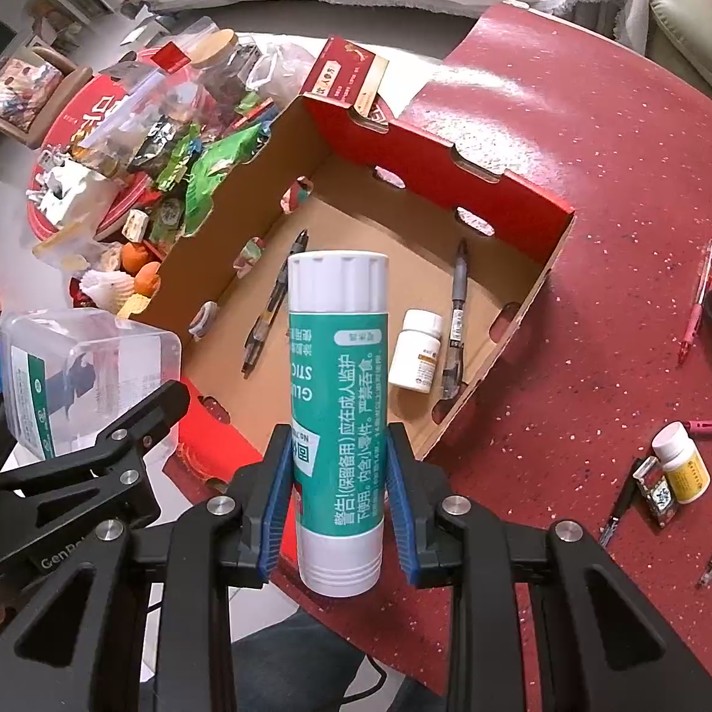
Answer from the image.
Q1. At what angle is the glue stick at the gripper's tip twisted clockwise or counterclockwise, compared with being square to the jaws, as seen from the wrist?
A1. 0°

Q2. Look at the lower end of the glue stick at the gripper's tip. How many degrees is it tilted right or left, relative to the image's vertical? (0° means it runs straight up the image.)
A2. 0°

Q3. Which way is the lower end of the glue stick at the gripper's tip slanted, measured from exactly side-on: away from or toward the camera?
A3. away

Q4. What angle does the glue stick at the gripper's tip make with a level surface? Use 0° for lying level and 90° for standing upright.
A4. 14°

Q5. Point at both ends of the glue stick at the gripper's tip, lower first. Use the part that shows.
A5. [338, 597] and [337, 251]

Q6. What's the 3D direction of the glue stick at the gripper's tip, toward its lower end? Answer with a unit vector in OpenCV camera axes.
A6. [0.00, 1.00, 0.10]

